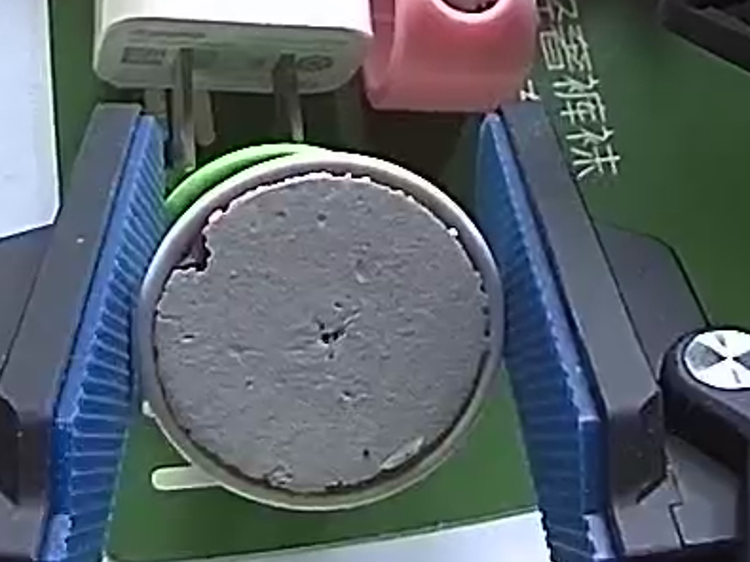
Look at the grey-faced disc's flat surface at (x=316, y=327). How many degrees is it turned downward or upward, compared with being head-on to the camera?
Downward by 3 deg

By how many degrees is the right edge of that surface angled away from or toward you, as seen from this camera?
Away from me by 8 deg

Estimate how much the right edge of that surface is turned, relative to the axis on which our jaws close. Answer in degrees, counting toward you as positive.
-6

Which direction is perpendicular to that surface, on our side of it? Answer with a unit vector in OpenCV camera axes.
x=0.18, y=0.00, z=-0.98

